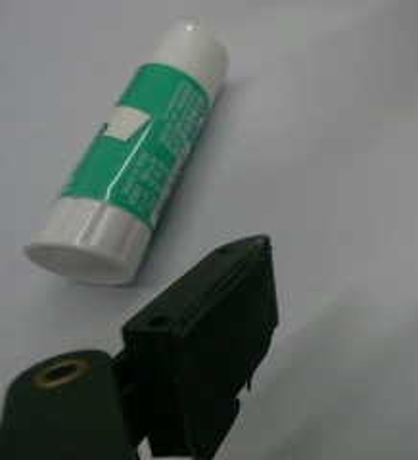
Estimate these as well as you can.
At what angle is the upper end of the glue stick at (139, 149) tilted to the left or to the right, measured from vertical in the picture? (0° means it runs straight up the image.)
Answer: Right by 29°
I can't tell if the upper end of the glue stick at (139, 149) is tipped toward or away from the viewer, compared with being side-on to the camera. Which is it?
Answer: Away
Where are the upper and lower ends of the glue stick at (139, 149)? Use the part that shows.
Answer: (205, 29) and (70, 277)
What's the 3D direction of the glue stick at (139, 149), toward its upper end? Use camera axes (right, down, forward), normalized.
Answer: [0.29, -0.85, 0.44]
